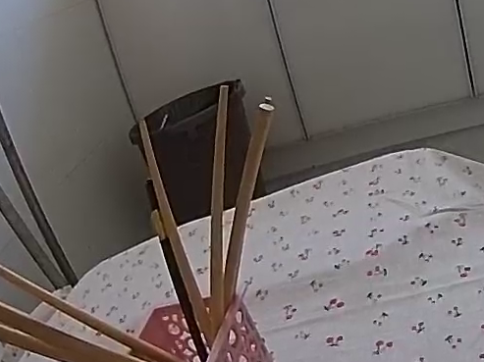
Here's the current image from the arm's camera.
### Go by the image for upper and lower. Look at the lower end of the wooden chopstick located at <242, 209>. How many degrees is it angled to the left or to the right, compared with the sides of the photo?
Left by 11°.

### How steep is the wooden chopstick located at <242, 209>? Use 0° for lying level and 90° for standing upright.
58°.

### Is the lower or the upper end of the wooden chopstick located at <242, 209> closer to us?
Upper.

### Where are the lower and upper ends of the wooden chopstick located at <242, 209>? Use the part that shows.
<224, 319> and <267, 100>

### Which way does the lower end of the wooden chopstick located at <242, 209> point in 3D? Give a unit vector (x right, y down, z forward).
x=-0.17, y=0.86, z=0.47

